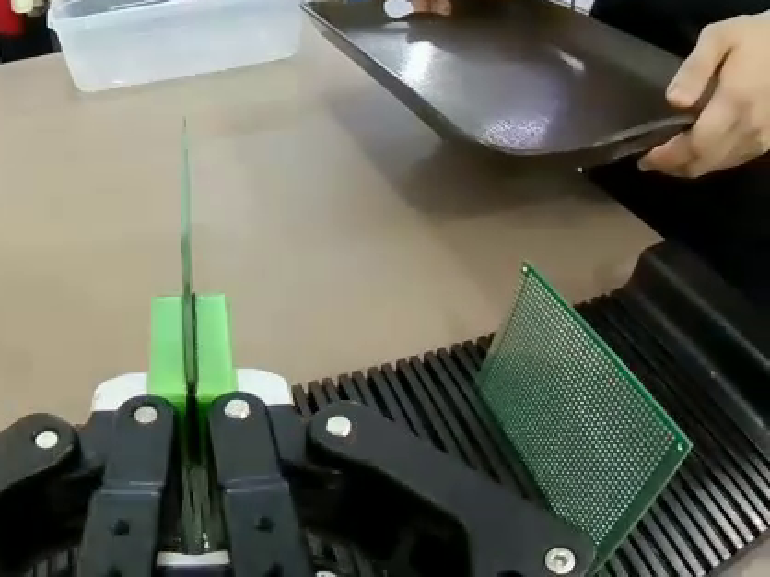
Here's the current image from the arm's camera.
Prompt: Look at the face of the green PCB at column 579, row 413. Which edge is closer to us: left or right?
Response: Right

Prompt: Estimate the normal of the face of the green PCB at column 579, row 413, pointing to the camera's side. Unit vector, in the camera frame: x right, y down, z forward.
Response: (-0.89, 0.03, -0.45)

